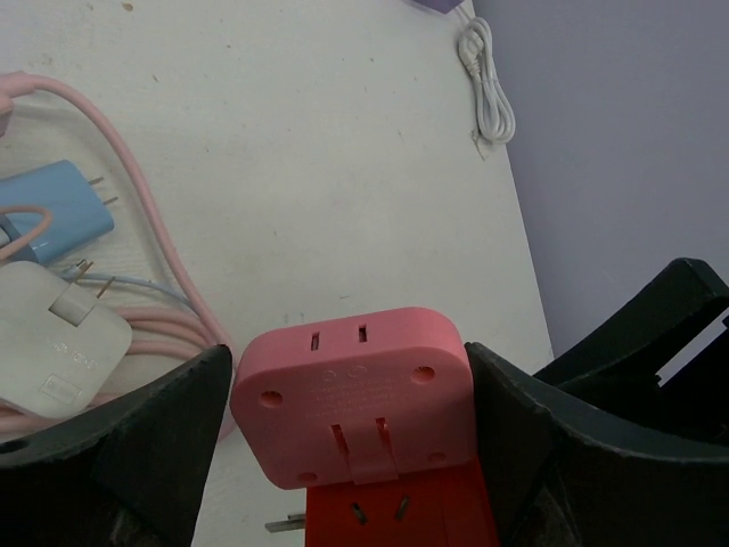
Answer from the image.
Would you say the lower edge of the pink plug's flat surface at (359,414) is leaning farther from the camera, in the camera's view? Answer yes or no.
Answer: yes
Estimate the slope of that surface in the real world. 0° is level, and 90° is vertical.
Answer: 57°
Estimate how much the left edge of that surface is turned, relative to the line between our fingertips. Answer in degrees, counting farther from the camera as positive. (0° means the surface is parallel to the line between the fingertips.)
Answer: -3
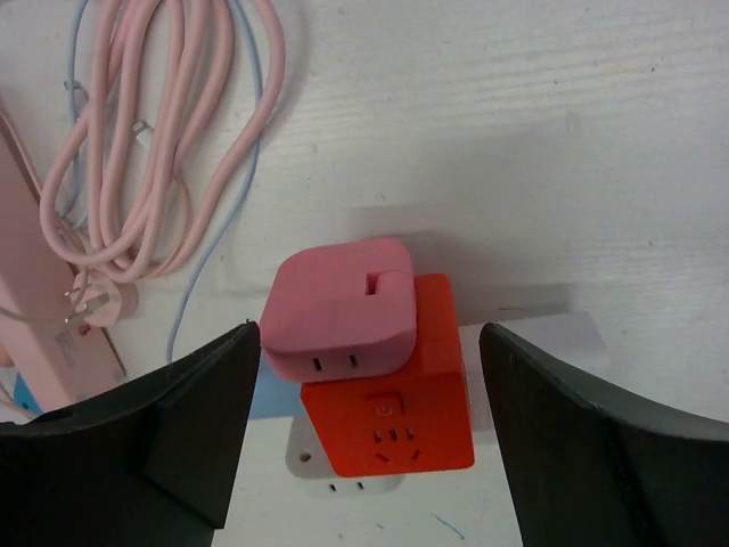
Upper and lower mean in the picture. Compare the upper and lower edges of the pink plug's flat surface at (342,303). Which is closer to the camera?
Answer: the lower edge
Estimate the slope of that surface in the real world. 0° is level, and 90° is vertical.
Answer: 68°
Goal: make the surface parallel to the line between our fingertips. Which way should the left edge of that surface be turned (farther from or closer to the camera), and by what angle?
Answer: turn it closer to the camera by 10°
